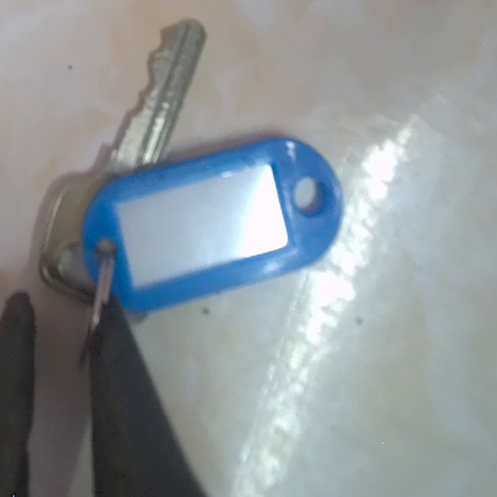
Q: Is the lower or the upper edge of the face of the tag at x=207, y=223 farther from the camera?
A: Lower
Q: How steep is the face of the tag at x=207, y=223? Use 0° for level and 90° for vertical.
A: 2°
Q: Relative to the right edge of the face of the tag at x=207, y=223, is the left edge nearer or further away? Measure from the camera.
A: Nearer
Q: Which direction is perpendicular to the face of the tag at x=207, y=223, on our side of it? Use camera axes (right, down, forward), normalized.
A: [0.35, 0.23, -0.91]
